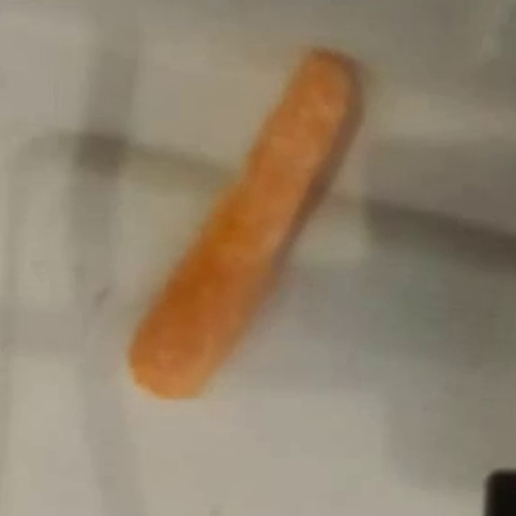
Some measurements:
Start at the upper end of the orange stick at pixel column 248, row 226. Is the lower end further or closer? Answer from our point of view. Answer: further
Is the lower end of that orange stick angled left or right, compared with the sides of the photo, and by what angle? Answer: 30° left
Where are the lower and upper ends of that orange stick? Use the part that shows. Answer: column 151, row 392 and column 347, row 59
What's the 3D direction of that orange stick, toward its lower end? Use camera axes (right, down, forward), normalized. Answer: [-0.49, 0.82, 0.28]
